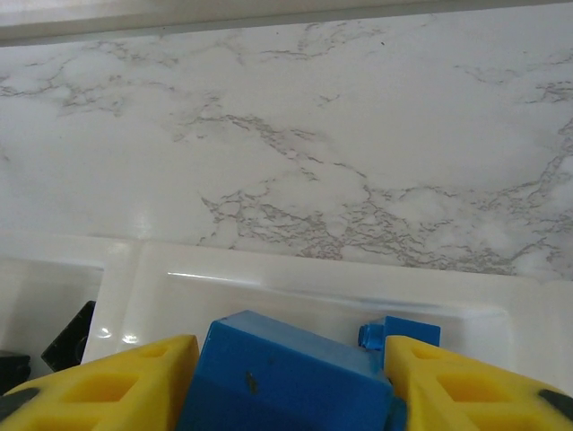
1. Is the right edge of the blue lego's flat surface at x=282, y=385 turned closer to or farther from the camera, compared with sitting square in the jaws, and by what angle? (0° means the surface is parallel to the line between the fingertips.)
4° closer to the camera
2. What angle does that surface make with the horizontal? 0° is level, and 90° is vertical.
9°
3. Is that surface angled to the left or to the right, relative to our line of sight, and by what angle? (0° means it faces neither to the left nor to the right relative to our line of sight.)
5° to the left
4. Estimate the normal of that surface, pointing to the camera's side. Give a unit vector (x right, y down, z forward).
x=-0.07, y=-0.19, z=-0.98
